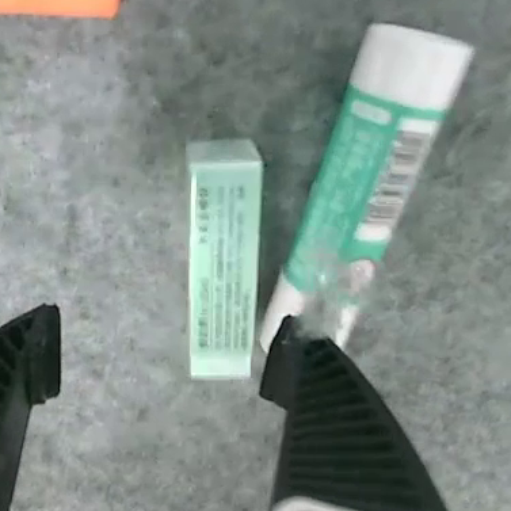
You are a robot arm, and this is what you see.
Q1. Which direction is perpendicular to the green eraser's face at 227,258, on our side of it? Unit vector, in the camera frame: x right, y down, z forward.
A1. (0.18, 0.45, -0.87)

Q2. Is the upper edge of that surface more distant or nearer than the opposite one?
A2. nearer

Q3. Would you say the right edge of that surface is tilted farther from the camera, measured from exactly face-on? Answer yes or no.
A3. yes

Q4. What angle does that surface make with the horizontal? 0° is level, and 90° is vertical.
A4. 2 degrees

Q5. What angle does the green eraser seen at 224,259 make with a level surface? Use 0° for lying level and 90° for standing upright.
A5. 2 degrees

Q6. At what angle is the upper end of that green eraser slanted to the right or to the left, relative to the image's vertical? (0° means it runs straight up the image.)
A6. 3 degrees to the right

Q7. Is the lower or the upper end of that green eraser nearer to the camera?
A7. the upper end

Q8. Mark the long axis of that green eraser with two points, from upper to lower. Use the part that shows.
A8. 230,140 and 219,381

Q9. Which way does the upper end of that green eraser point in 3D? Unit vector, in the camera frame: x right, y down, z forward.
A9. (0.06, -0.89, -0.45)

